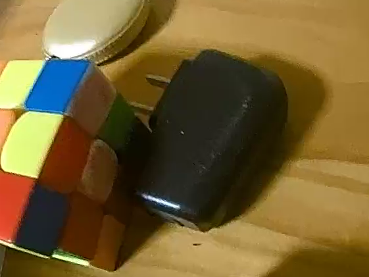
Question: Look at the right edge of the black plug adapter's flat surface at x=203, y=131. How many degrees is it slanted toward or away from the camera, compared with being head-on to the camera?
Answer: 13° toward

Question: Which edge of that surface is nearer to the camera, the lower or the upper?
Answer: lower

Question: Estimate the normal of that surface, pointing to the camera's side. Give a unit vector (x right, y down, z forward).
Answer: [-0.25, -0.40, -0.88]

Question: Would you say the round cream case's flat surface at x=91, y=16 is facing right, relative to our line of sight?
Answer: no

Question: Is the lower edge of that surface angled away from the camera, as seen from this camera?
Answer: no

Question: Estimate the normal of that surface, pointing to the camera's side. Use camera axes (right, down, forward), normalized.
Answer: [-0.30, -0.41, -0.86]

